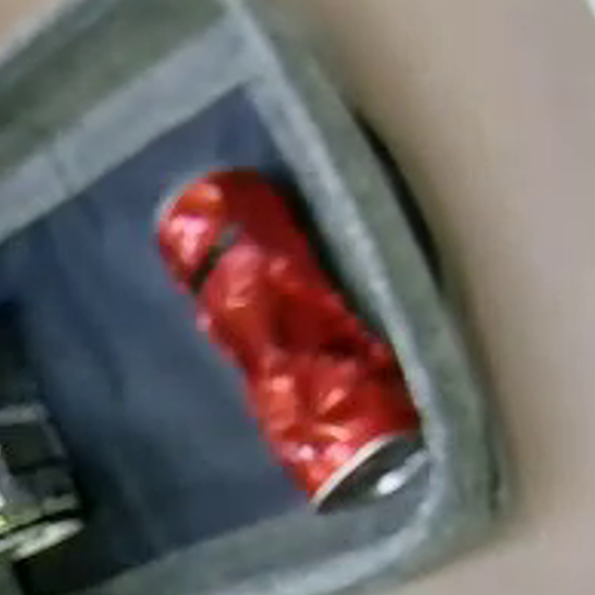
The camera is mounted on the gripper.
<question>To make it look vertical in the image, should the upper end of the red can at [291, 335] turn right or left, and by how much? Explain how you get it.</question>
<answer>Ends: upper [192, 181]; lower [381, 495]
Result: turn it right by 31°</answer>
